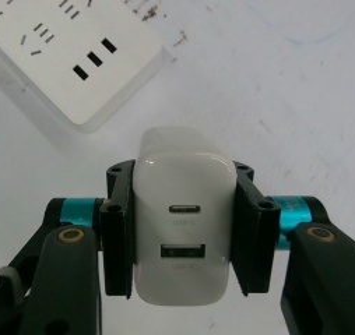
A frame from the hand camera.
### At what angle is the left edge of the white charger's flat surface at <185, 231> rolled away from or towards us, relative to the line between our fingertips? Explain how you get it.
Normal (right, down, forward): (0.09, 0.28, -0.95)
Line between the fingertips: (0.99, 0.01, 0.11)
Result: 1 degree away

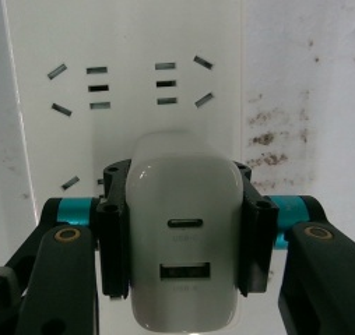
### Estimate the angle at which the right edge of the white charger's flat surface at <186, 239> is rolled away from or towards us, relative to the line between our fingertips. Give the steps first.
Normal (right, down, forward): (0.15, 0.18, -0.97)
Line between the fingertips: (0.99, 0.01, 0.12)
Result: 2 degrees away

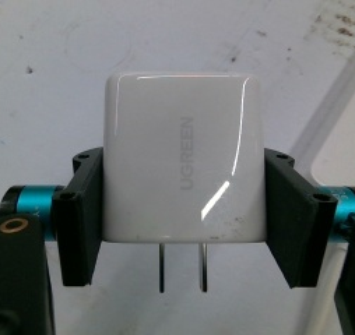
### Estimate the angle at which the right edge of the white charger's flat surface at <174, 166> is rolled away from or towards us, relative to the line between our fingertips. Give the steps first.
Normal (right, down, forward): (0.05, -0.08, -1.00)
Line between the fingertips: (1.00, 0.00, 0.08)
Result: 2 degrees towards

